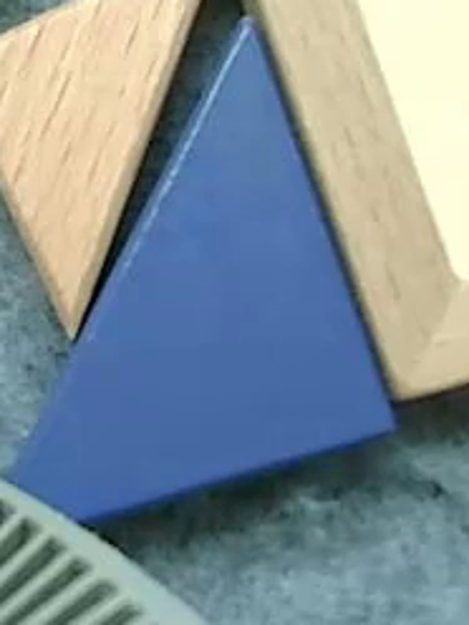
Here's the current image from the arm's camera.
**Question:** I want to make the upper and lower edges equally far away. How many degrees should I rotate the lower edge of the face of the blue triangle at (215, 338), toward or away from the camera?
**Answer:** turn it away from the camera by 3°

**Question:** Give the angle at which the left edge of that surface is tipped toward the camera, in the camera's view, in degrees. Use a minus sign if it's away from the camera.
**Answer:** 7

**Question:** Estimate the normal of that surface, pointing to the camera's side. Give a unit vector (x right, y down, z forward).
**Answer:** [0.13, -0.08, -0.99]

